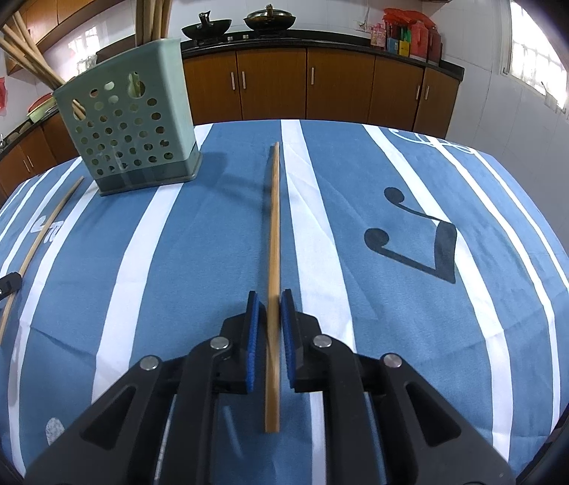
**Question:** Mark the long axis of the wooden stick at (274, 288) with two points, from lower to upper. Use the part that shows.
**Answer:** (270, 432) and (275, 141)

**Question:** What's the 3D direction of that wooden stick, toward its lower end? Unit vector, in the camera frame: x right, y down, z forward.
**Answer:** (0.02, 0.76, -0.65)

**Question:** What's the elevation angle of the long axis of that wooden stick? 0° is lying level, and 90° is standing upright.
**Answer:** 1 degree

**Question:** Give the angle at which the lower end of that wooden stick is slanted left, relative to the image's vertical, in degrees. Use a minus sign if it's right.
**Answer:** 1

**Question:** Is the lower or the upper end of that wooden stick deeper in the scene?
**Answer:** the upper end

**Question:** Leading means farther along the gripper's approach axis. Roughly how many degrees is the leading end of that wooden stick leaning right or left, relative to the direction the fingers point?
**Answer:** 2 degrees right

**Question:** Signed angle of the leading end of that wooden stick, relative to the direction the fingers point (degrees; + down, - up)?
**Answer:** -35

